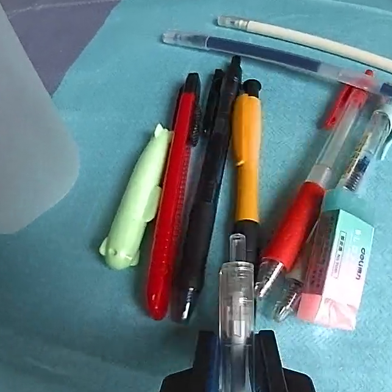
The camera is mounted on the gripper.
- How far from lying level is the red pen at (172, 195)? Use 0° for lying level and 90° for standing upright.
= 1°.
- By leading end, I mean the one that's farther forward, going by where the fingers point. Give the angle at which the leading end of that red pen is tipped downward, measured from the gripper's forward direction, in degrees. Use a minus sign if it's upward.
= -53
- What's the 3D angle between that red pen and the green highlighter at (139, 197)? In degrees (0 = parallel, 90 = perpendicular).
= 8°.
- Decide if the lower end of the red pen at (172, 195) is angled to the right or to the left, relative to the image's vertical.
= Left.
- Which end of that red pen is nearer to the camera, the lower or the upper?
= Lower.
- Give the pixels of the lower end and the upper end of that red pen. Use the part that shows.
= (155, 319) and (195, 73)
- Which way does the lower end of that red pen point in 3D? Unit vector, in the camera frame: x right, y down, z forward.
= (-0.11, 0.87, -0.48)
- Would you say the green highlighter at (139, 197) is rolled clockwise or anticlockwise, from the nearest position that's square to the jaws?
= Clockwise.
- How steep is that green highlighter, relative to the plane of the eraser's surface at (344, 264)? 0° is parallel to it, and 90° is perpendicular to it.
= 13°.
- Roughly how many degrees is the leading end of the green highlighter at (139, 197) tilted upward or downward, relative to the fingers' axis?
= Up by 52°.
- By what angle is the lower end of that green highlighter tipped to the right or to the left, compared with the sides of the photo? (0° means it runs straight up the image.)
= Left by 20°.
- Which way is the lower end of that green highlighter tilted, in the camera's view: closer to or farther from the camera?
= Closer.
